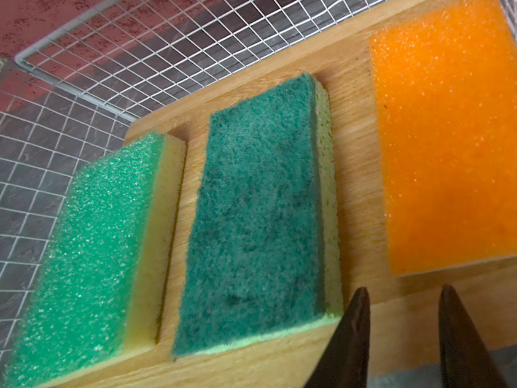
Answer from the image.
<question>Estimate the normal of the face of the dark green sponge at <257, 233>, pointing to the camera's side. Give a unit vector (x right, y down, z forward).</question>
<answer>[-0.68, -0.31, -0.66]</answer>
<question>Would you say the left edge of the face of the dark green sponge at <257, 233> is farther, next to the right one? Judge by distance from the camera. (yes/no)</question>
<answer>yes</answer>
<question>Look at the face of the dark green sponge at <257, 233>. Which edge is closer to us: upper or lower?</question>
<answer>lower</answer>
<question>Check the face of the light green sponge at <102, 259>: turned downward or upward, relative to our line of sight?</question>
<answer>up</answer>
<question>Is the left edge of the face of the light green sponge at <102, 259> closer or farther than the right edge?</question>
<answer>farther</answer>
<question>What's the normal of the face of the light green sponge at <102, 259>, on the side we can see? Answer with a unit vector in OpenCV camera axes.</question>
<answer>[-0.67, -0.29, -0.68]</answer>
